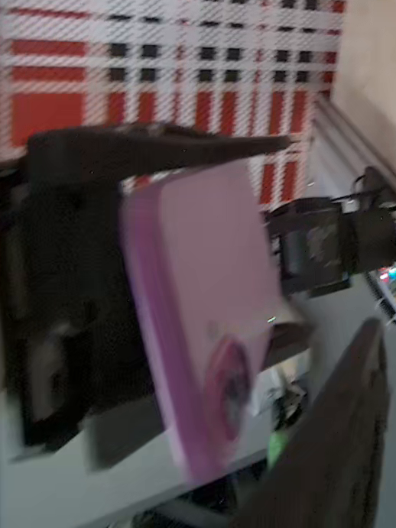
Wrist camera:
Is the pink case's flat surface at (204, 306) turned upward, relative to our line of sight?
yep

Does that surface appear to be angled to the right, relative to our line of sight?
yep

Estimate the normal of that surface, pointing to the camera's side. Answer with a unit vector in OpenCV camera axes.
x=0.92, y=-0.27, z=-0.29

